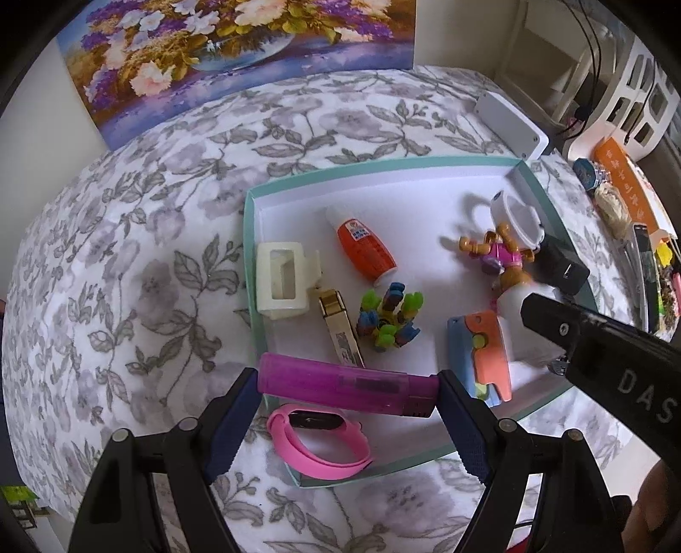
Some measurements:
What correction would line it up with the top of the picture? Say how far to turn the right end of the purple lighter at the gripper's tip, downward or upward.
turn it 9° up
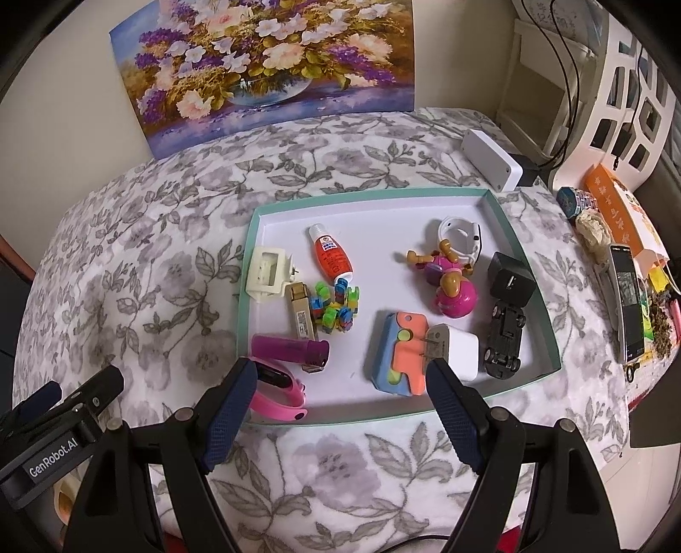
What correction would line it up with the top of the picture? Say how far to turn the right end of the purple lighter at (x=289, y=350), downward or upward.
turn it 9° up
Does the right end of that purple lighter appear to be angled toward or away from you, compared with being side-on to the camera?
toward
